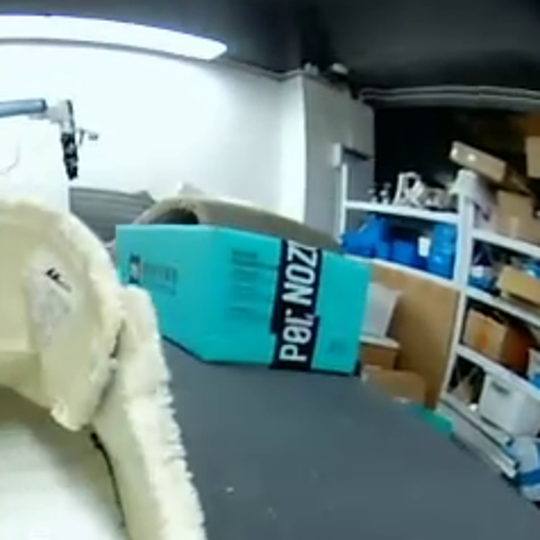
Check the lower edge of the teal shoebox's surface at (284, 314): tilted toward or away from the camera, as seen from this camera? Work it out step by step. Normal (right, down, forward): (0.55, 0.11, -0.83)
Result: Away.
